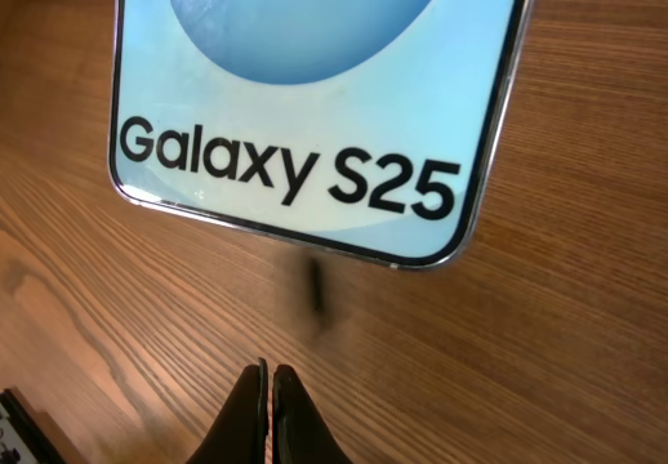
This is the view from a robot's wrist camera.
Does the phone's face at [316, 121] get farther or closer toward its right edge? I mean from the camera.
closer

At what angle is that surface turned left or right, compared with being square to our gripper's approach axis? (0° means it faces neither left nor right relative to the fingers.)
left by 25 deg

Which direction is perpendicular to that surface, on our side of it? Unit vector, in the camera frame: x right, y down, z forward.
[-0.26, 0.09, -0.96]

